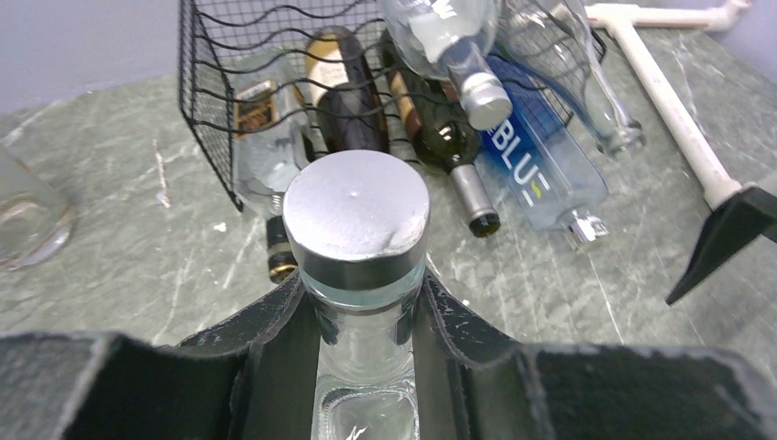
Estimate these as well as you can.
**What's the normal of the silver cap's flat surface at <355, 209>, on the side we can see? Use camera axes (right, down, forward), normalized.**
[-0.01, -0.55, -0.84]

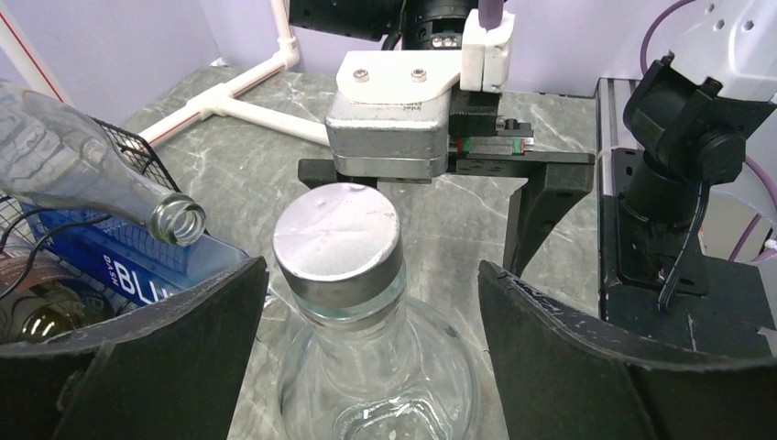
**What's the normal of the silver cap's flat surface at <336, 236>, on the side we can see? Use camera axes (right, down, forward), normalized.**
[-0.10, -0.63, -0.77]

